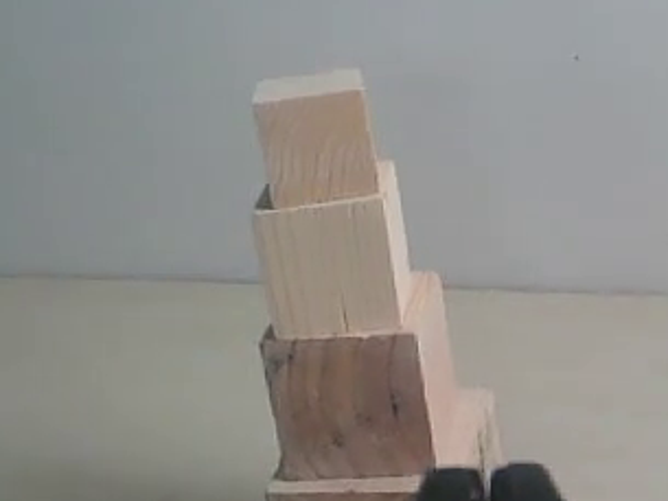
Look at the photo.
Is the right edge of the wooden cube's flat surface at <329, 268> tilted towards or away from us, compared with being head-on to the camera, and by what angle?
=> Towards by 10 deg.
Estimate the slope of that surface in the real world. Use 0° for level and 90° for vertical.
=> 90 deg.
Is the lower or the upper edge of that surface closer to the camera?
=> Upper.
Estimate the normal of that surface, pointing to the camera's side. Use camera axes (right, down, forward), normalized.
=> x=-0.15, y=0.37, z=-0.92
